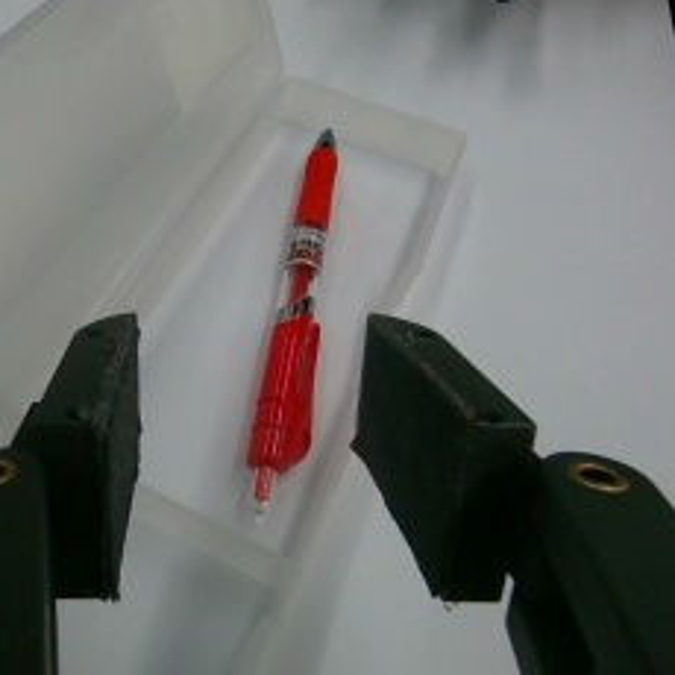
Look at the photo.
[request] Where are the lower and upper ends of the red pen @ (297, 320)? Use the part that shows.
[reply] (268, 508) and (325, 130)
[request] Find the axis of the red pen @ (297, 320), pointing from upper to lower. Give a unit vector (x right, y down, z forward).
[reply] x=-0.09, y=0.83, z=-0.56
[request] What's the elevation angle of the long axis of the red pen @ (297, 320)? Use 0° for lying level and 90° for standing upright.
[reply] 2°
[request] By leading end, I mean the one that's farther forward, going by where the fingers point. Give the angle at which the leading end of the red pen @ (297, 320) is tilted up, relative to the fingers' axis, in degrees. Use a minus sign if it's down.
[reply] 39
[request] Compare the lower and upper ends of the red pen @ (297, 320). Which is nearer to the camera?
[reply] the lower end
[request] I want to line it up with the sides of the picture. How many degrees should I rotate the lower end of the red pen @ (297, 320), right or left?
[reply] turn it right by 9°
